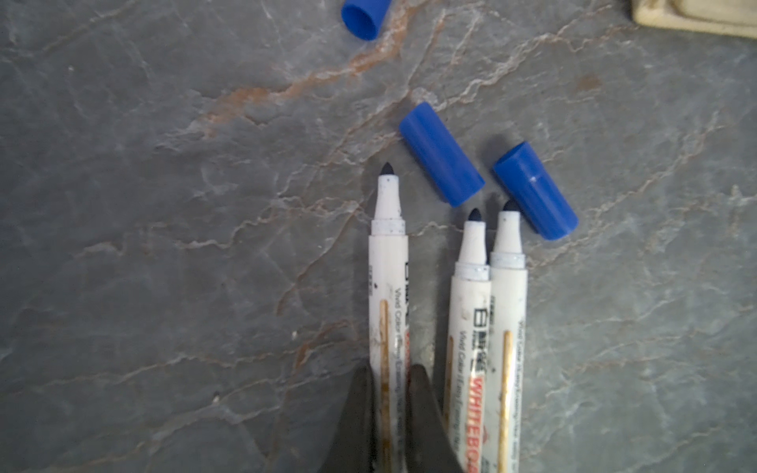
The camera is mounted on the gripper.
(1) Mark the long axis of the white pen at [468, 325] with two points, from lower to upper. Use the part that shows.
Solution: [459, 470] and [476, 209]
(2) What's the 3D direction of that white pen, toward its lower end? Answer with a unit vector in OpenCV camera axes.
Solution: [-0.08, 1.00, -0.01]
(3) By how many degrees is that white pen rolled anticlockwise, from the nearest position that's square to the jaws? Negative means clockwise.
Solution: -5
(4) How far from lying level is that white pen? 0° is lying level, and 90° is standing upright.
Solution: 1°
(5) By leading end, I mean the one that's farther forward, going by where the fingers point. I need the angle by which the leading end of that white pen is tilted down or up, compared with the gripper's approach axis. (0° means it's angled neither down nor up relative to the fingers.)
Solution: up by 62°
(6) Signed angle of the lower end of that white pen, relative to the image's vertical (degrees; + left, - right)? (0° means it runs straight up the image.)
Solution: 4
